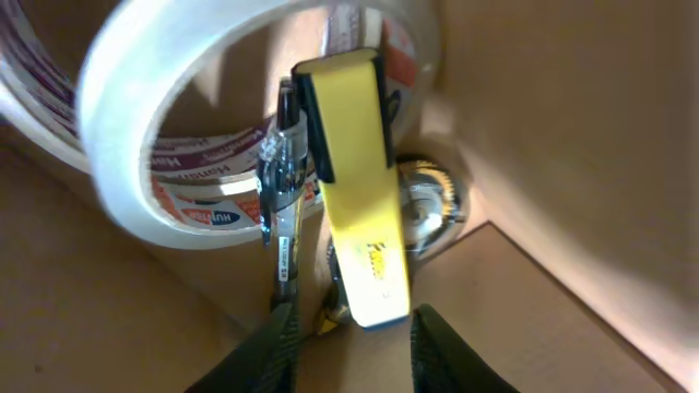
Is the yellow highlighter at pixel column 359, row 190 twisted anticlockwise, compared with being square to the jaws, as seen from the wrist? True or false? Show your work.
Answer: Ends: lower column 386, row 324; upper column 331, row 54
Axis, upper to lower (right, down, forward): x=0.18, y=0.78, z=0.60
Fingers: x=0.01, y=-0.44, z=0.90
Result: True
